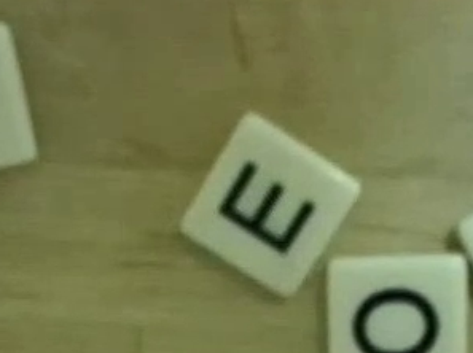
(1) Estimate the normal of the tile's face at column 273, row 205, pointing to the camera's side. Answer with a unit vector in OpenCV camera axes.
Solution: (-0.11, 0.07, -0.99)
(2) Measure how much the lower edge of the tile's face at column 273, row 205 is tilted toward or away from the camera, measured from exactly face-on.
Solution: away by 6 degrees
